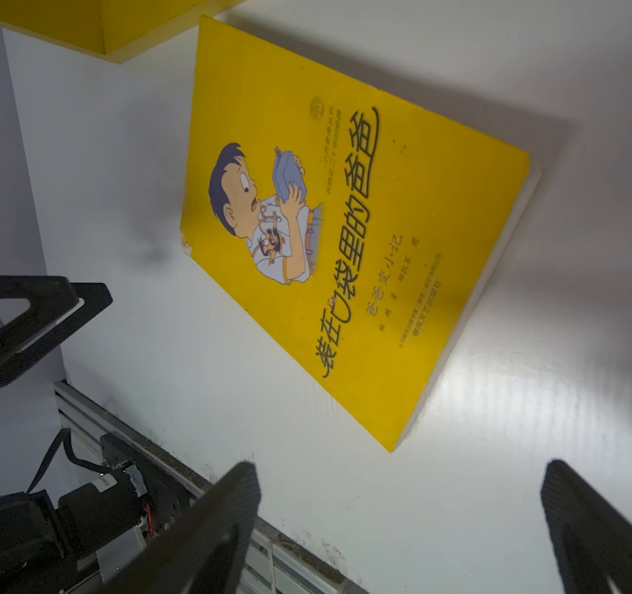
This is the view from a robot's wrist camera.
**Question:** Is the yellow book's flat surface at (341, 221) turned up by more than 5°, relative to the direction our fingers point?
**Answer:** yes

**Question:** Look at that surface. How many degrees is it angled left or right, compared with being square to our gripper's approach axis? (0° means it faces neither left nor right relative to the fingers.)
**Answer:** left by 32°

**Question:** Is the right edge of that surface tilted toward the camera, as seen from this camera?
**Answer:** yes

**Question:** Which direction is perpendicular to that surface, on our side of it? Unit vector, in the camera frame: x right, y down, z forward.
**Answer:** (-0.70, 0.18, -0.69)

